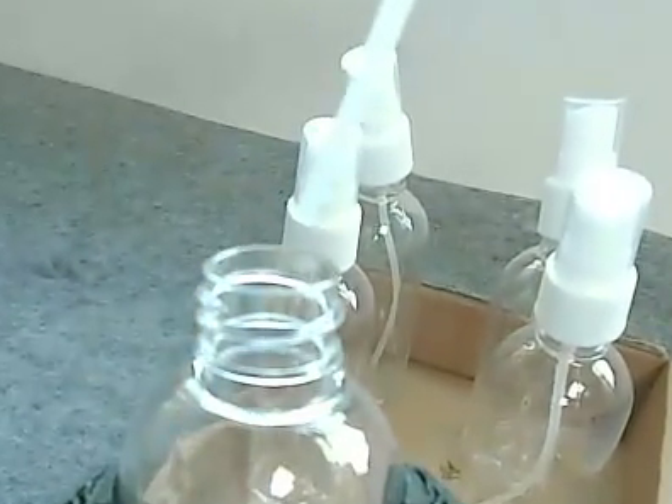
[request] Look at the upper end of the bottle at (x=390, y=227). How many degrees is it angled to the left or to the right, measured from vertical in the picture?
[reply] 2° left
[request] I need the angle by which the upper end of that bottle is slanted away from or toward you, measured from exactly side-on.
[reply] 35° toward
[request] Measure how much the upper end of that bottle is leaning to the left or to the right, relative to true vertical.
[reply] 9° left
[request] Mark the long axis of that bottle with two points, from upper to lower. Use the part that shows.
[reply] (x=382, y=43) and (x=398, y=399)
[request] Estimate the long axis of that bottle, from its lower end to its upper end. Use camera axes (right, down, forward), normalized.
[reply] (-0.09, -0.82, -0.57)
